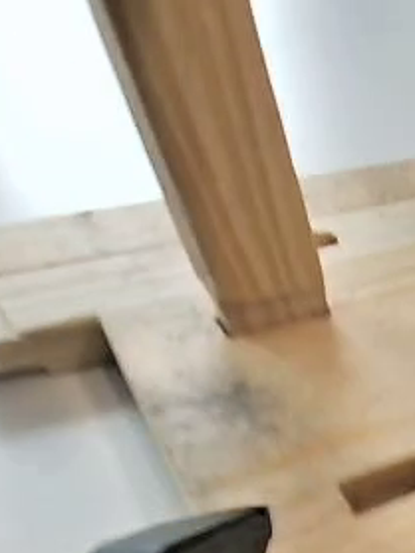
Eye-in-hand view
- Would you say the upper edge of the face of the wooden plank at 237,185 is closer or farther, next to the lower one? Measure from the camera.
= Closer
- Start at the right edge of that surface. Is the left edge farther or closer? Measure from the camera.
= Closer
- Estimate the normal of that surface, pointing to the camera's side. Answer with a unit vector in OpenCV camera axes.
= [0.24, 0.36, -0.90]
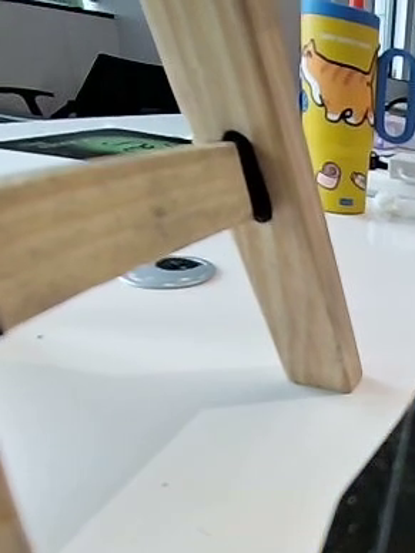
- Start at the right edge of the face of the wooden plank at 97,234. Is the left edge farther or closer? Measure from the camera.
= Closer
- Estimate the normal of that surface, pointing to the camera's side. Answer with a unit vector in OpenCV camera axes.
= [0.75, 0.02, -0.66]
